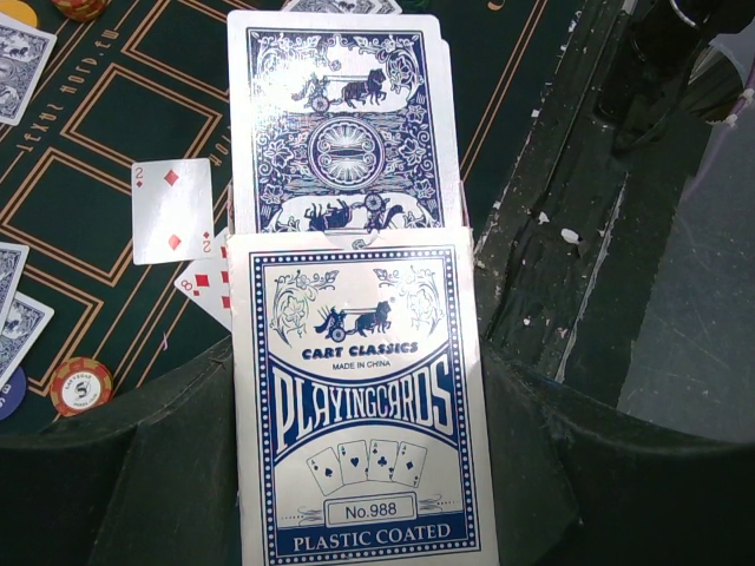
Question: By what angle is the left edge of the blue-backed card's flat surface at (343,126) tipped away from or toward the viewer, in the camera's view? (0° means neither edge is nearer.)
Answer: Toward by 5°

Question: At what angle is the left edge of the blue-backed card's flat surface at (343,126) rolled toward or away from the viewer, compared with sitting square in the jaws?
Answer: Toward by 6°

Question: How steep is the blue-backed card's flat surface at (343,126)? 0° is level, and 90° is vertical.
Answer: 3°

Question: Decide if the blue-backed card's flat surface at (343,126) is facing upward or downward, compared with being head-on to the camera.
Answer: Up

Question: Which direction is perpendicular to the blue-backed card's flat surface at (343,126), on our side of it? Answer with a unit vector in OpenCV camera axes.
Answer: [0.14, -0.17, -0.98]

